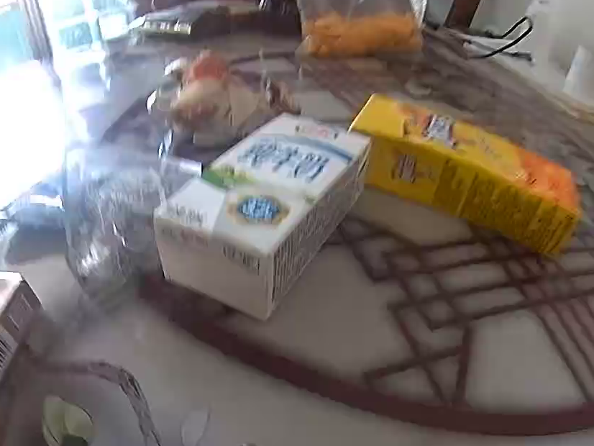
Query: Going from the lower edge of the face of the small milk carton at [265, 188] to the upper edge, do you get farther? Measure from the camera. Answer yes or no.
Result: Yes
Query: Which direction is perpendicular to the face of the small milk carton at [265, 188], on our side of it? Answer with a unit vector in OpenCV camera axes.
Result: (0.08, -0.77, -0.63)
